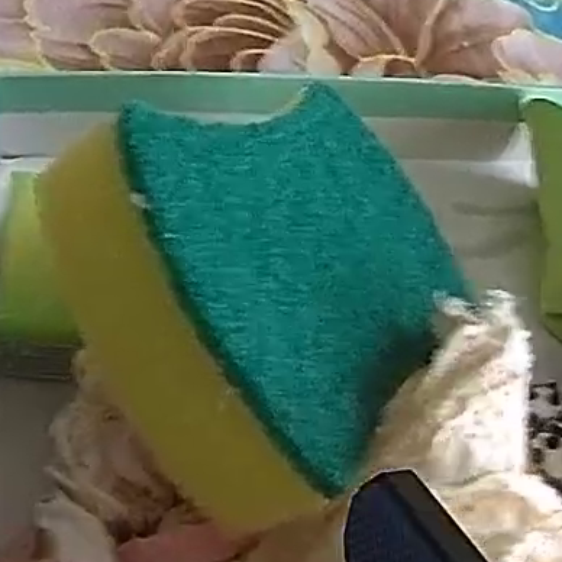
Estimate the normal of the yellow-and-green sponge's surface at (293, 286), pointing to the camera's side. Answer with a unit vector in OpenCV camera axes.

x=0.69, y=-0.47, z=-0.55

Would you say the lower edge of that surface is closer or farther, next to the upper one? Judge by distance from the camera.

closer

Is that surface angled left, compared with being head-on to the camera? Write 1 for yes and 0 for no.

0

